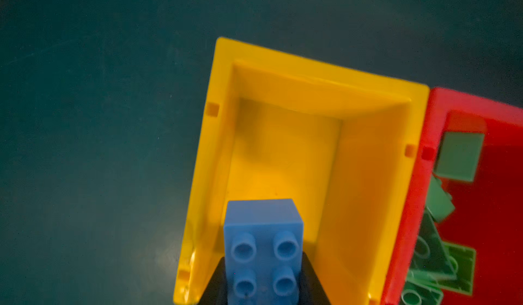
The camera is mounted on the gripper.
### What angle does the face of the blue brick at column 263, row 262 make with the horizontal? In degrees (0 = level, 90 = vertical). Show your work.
Normal (right, down, forward): x=0.06, y=0.12, z=-0.99
Up: x=0.05, y=0.09, z=-0.99
Result: 1°

